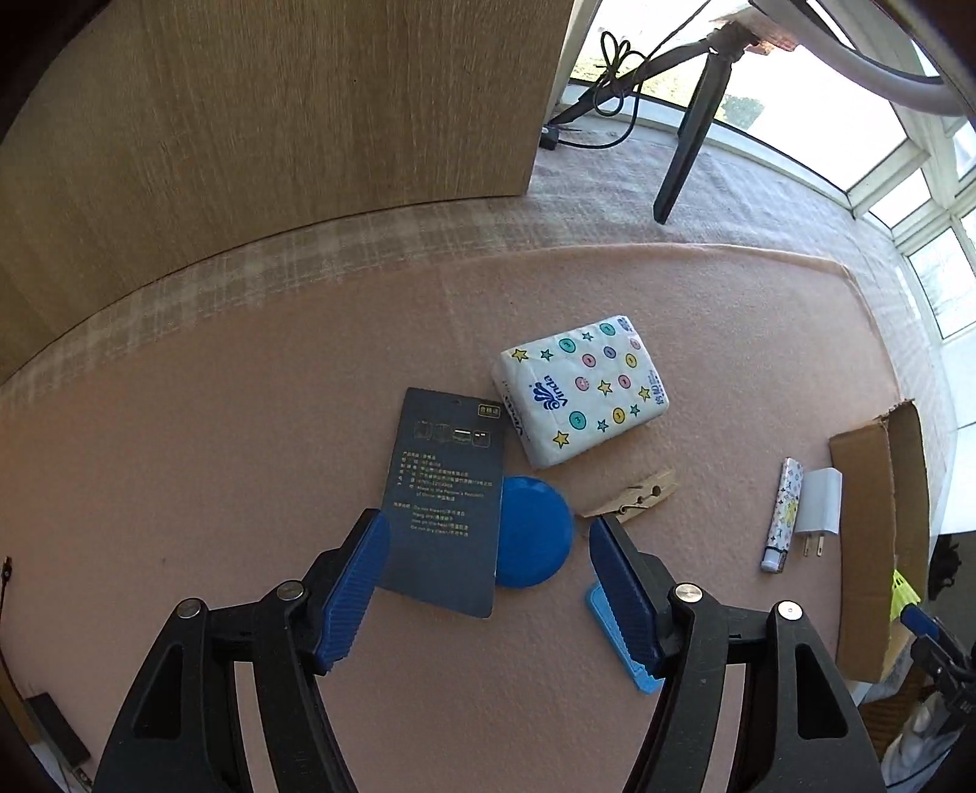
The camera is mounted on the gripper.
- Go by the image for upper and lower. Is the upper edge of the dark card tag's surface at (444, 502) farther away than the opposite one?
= Yes.
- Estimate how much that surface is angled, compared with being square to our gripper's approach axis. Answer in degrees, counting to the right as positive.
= 9
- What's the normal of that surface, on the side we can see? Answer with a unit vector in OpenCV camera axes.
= [0.12, -0.54, -0.84]
